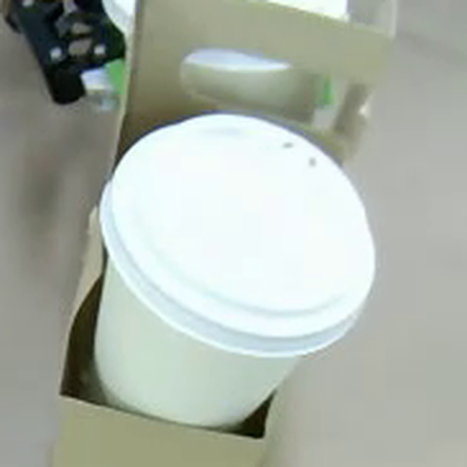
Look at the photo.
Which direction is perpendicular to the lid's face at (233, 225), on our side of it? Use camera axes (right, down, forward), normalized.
[0.25, -0.58, -0.78]
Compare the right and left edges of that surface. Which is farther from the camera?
the right edge
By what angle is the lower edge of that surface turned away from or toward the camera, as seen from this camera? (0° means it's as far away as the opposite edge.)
toward the camera by 37 deg
